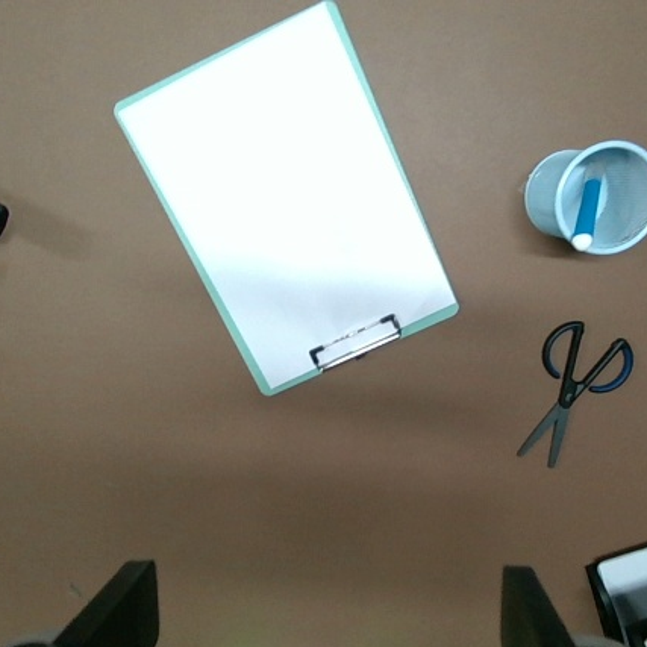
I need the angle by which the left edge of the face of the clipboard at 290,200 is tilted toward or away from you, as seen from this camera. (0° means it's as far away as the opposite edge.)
6 degrees away
